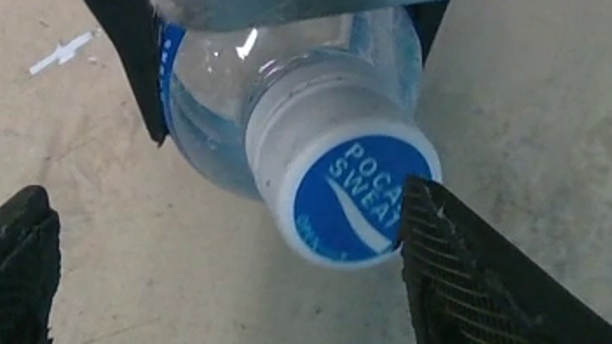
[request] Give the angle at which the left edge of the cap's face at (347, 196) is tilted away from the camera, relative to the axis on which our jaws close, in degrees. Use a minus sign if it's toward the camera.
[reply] -10
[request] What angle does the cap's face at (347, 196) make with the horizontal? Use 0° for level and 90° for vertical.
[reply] 25 degrees
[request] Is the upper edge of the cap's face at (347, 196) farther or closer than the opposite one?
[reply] Closer
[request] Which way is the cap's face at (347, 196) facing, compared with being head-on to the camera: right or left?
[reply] Right
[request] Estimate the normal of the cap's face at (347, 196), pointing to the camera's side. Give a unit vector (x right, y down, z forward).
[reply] (0.27, 0.51, -0.81)
